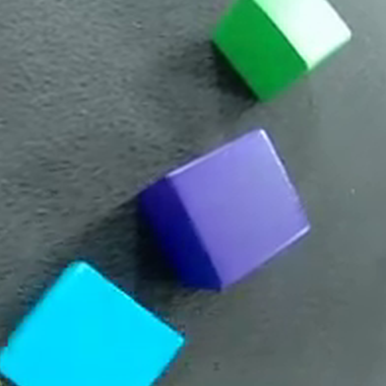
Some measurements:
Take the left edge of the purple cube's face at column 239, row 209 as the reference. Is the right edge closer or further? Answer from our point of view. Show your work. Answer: Normal (right, down, forward): (0.36, -0.17, -0.92)
Result: Further
